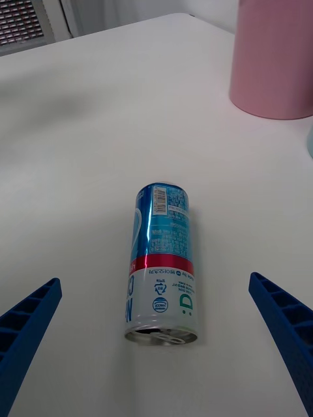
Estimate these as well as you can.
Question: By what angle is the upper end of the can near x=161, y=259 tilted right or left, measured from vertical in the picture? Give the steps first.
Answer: Ends: upper x=160, y=182; lower x=161, y=344
Result: 0°

